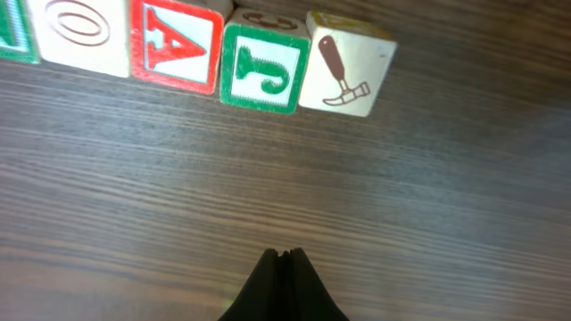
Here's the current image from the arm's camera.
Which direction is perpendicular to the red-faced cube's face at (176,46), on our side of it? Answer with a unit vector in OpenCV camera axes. [0.02, 0.60, -0.80]
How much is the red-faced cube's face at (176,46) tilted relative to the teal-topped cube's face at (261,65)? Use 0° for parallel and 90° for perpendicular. 1°
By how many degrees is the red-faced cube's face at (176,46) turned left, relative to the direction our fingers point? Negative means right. -2
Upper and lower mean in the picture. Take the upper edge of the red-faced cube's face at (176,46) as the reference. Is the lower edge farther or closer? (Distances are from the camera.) Farther
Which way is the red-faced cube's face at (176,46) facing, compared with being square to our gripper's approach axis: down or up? Down
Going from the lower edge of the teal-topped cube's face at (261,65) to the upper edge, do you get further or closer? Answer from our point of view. Closer
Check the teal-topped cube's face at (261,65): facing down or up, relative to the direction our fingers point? Down
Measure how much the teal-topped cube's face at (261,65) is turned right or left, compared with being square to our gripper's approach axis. 0°
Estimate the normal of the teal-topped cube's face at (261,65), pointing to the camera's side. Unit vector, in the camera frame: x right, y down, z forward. [0.00, 0.61, -0.79]
